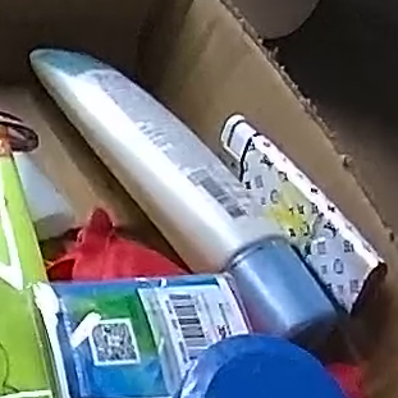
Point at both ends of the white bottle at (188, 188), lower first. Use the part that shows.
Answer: (318, 349) and (38, 45)
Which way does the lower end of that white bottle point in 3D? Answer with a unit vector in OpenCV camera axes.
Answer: x=0.63, y=0.64, z=-0.45
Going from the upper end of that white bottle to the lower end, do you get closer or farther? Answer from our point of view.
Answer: closer
